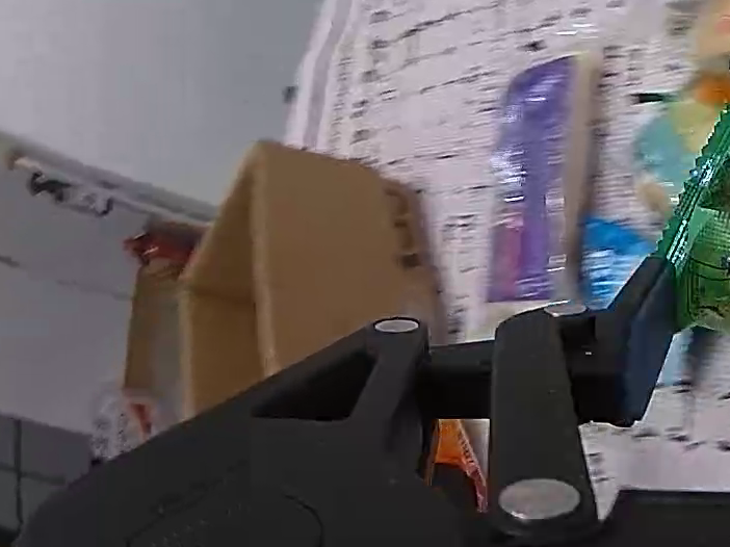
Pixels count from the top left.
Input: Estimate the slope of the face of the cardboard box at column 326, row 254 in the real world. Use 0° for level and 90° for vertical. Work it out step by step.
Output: Normal (right, down, forward): (0.38, -0.54, -0.75)
Up: (-0.86, -0.15, -0.48)
Result: 84 degrees
